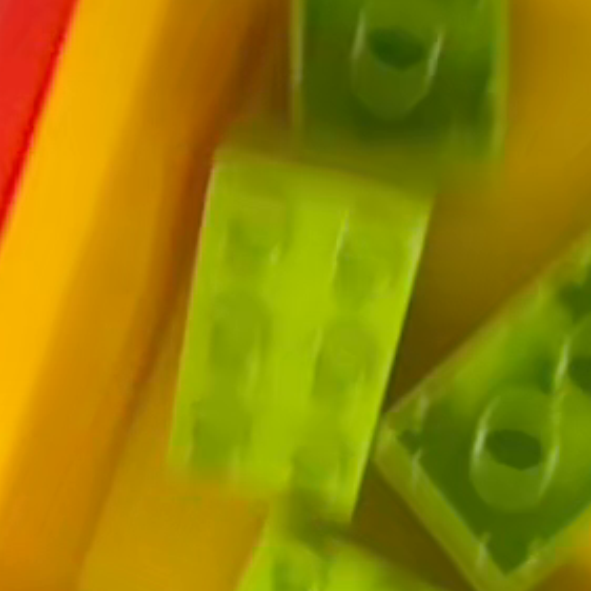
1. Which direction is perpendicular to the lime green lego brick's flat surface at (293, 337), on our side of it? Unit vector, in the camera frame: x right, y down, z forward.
(-0.17, 0.30, -0.94)
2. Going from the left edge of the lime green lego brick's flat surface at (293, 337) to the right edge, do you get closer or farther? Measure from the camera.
Closer.
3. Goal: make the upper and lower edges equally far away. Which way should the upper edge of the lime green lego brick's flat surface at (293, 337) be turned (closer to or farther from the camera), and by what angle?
Turn it farther from the camera by 19 degrees.
